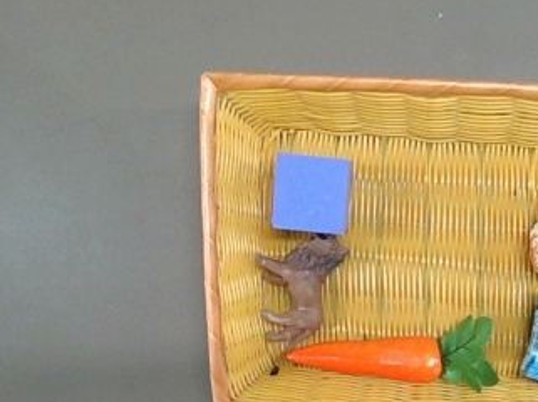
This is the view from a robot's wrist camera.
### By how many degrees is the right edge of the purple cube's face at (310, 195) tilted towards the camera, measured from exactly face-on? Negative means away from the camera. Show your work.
Normal (right, down, forward): (-0.17, -0.05, -0.98)
Result: 6

